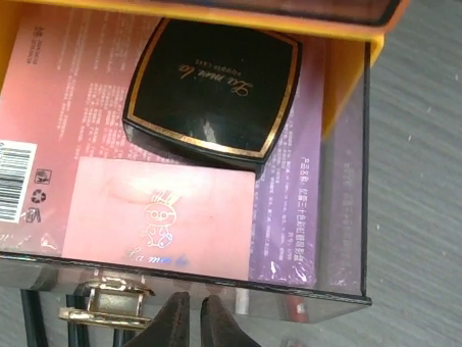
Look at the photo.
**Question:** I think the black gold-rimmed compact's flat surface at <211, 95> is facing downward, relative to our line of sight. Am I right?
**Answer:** no

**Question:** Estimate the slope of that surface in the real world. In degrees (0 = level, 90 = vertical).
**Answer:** 4 degrees

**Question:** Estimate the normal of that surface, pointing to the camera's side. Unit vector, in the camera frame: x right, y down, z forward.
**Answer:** [0.08, -0.35, -0.93]

